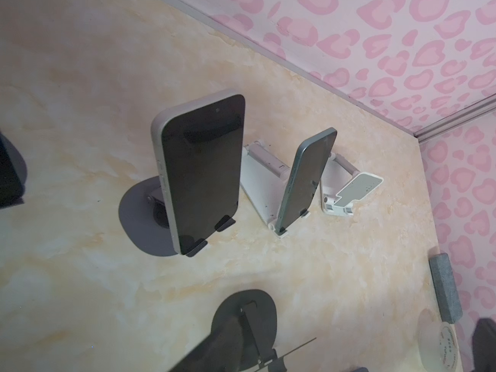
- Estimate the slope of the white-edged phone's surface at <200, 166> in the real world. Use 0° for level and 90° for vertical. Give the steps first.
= Normal (right, down, forward): (0.75, 0.53, -0.41)
Up: (0.44, -0.27, -0.86)
Result: 58°.
